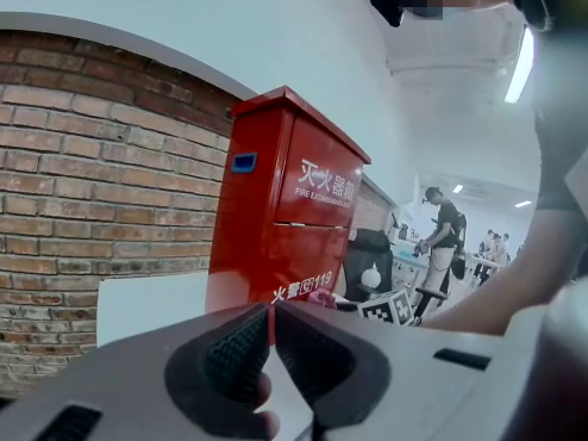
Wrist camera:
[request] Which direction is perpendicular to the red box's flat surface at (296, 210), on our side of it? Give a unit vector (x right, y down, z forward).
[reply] (0.71, 0.23, -0.67)
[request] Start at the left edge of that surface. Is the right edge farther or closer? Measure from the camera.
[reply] Farther
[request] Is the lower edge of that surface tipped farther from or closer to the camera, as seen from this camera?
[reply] Farther
